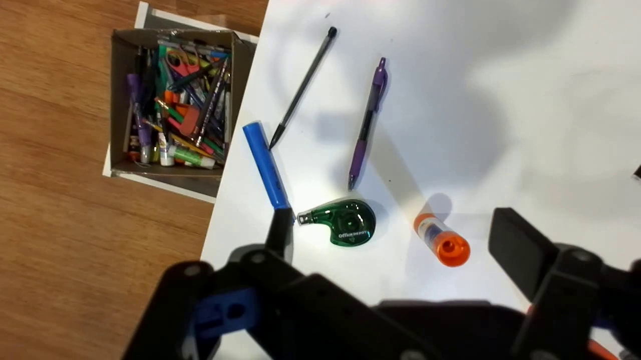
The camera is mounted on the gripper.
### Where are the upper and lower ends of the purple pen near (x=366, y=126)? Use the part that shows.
(x=385, y=58) and (x=348, y=190)

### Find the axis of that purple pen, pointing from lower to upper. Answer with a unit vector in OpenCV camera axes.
(0.26, -0.96, -0.04)

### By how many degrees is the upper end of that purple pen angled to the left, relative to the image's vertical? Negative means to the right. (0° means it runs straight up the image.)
-16

